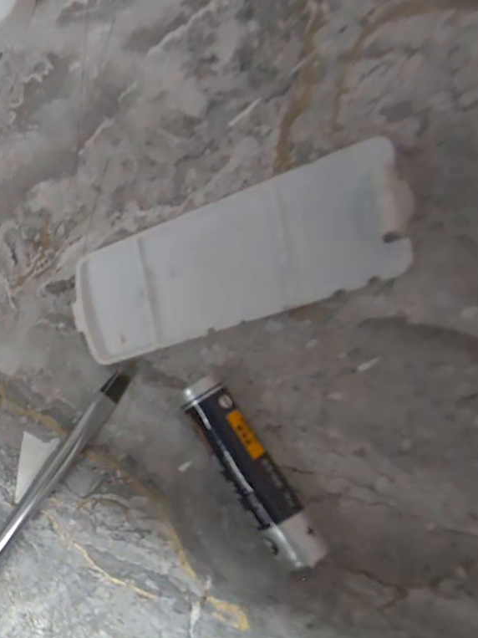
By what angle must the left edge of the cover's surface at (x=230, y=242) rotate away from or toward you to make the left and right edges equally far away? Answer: turn it toward me by 3 degrees
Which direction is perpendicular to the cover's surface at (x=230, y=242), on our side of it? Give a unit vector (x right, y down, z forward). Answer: (-0.02, -0.06, -1.00)
